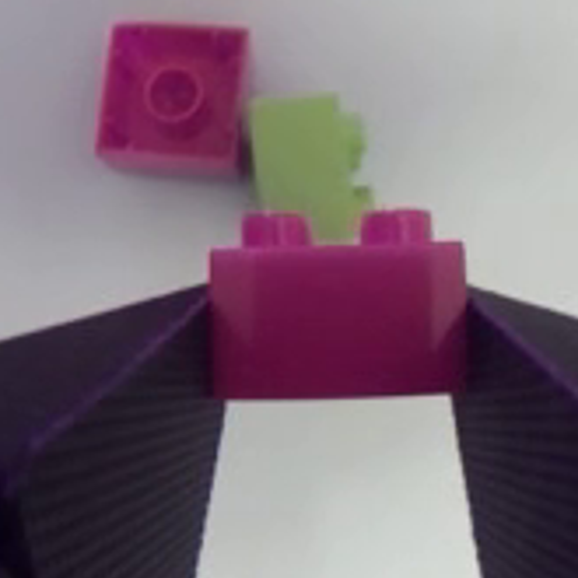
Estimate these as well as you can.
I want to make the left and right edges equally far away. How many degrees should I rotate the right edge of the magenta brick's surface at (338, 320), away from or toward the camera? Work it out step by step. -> Normal (right, down, forward): x=-0.08, y=0.17, z=-0.98
Result: Turn it away from the camera by 1°
